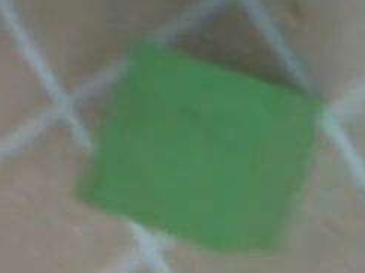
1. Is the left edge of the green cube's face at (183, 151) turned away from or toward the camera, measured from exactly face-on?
Away
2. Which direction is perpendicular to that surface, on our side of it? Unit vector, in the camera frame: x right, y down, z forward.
x=-0.37, y=-0.07, z=-0.93
